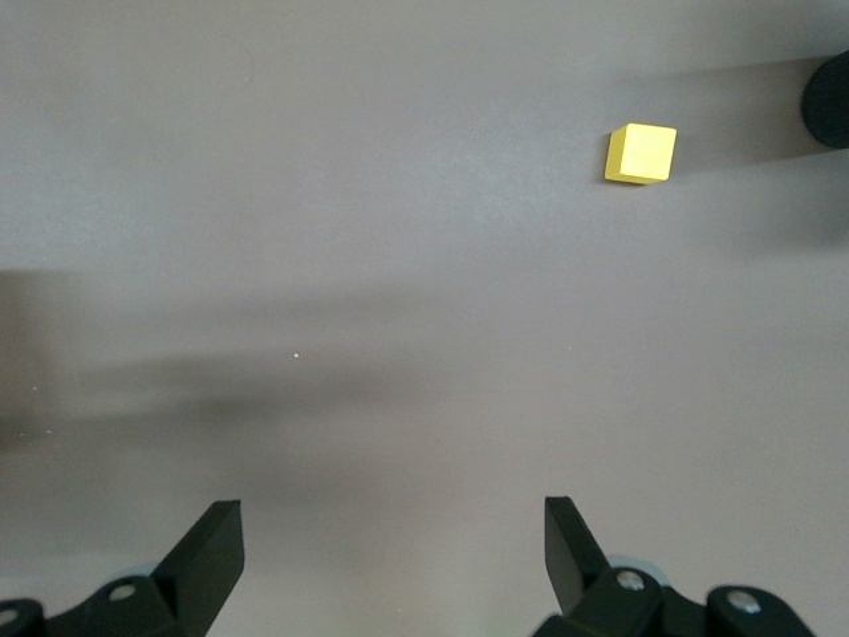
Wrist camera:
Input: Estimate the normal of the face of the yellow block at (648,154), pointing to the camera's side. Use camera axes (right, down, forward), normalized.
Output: x=0.00, y=0.17, z=-0.98
